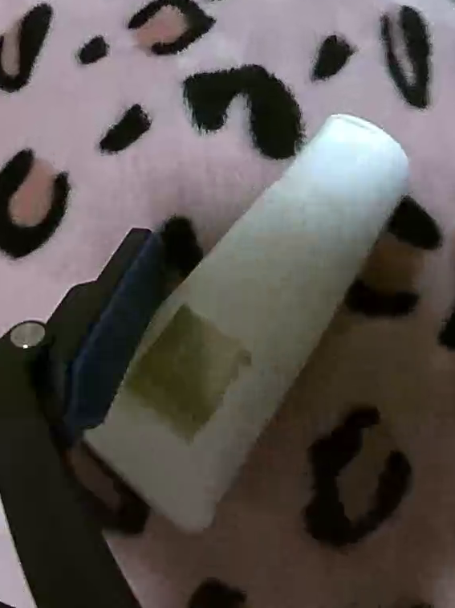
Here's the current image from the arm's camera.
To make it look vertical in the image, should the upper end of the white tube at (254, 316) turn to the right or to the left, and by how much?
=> Turn it to the left by 32°
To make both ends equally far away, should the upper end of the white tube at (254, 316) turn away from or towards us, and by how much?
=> Turn it towards us by 1°
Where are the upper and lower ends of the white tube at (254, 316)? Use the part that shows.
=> (370, 123) and (133, 501)
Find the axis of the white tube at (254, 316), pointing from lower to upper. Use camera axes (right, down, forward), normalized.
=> x=0.53, y=-0.85, z=0.01
